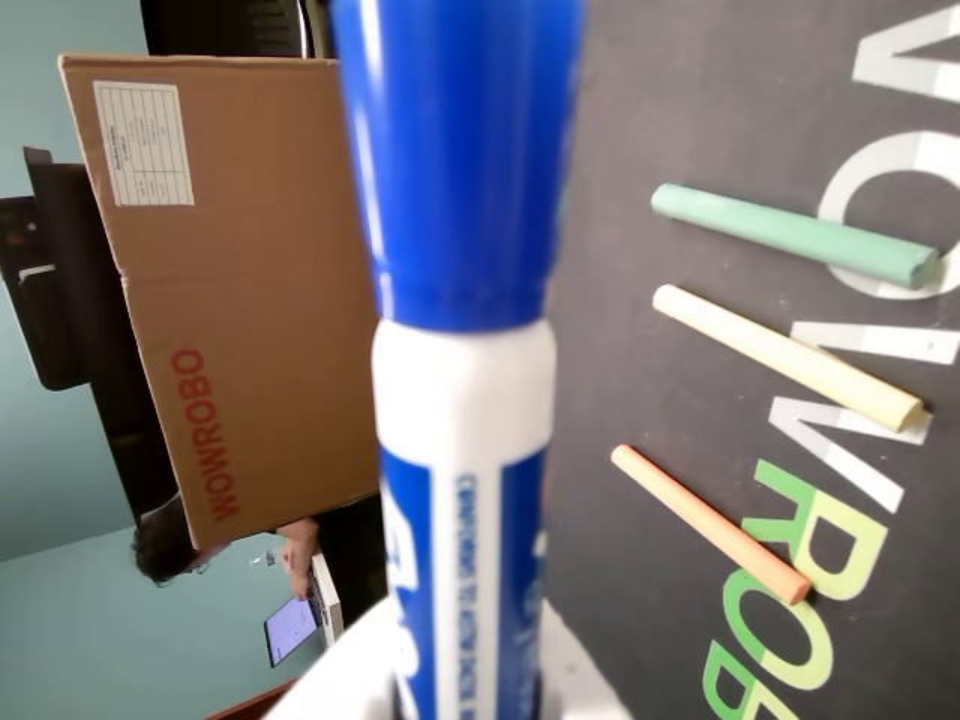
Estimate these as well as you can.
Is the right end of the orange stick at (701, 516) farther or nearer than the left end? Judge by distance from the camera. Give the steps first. Ends: right (803, 597); left (615, 448)
Axis, left to right (right, down, forward): [0.48, 0.41, -0.78]
Result: nearer
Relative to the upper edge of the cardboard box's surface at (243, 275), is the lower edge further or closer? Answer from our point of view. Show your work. Normal (right, down, forward): [0.42, 0.37, -0.83]
Result: further
